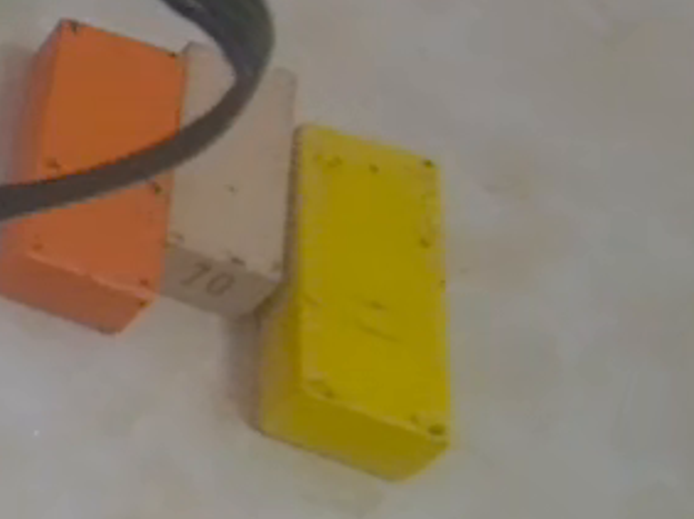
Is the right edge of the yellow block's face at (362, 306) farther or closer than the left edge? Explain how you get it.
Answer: Normal (right, down, forward): x=0.54, y=-0.61, z=-0.57
Result: Farther.
